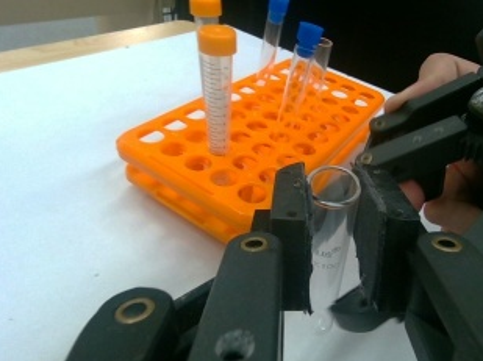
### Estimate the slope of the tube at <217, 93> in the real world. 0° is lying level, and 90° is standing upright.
87°.

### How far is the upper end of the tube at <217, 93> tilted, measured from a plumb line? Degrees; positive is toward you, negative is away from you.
2

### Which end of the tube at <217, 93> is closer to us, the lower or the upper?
Upper.

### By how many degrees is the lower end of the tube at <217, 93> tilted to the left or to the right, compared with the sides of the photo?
Right by 1°.

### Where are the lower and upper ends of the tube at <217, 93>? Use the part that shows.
<218, 155> and <216, 24>

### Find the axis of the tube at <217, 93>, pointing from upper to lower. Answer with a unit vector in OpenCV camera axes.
[-0.03, 0.73, 0.68]

